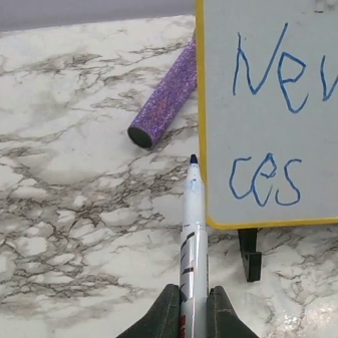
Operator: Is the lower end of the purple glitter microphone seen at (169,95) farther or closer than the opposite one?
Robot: closer
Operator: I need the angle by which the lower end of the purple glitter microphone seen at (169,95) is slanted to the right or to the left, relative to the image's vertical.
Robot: to the left by 31 degrees
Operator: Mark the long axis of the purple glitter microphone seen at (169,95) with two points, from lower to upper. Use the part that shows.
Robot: (139,145) and (202,41)
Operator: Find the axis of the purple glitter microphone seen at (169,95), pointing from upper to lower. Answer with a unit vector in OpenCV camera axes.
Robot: x=-0.40, y=0.74, z=-0.55
